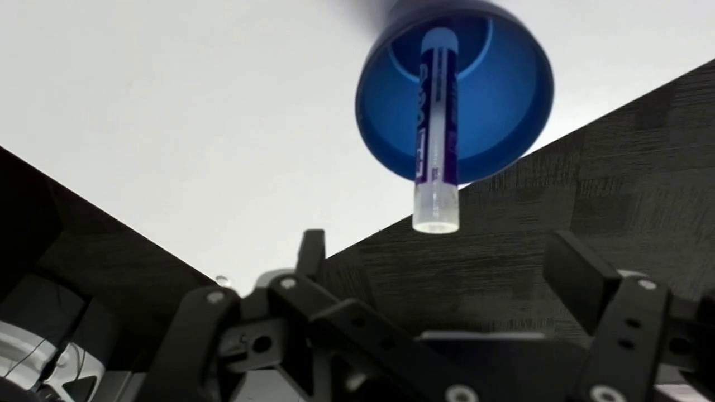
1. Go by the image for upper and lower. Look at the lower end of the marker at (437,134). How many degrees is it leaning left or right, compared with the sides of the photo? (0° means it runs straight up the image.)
1 deg left
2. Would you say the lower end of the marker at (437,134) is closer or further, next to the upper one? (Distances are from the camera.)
closer
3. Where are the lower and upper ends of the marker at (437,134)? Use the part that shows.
(435,234) and (440,27)
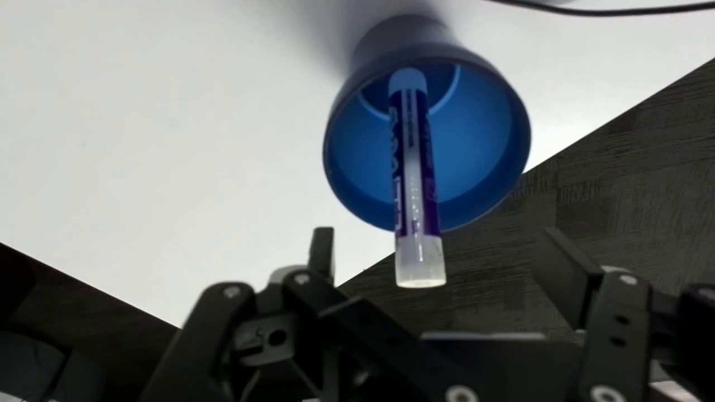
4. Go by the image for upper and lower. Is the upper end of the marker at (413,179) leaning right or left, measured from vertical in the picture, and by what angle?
4 deg left
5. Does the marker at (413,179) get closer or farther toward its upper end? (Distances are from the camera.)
farther
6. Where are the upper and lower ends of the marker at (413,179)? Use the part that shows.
(406,68) and (420,287)
